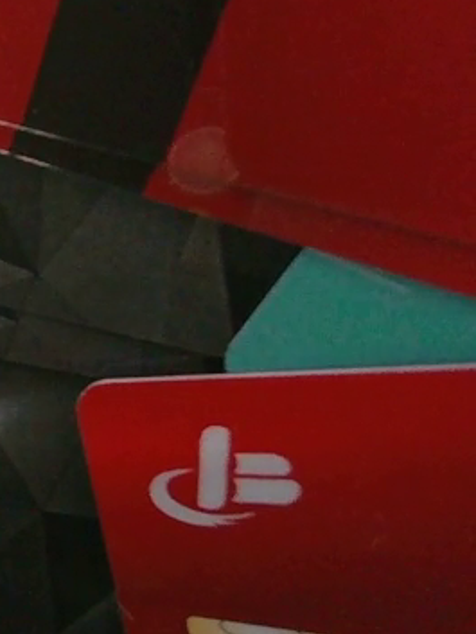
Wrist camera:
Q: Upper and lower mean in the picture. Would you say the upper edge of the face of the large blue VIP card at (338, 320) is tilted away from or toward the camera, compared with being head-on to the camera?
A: toward
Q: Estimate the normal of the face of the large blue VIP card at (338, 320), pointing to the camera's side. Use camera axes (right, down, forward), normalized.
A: [-0.11, 0.28, -0.95]
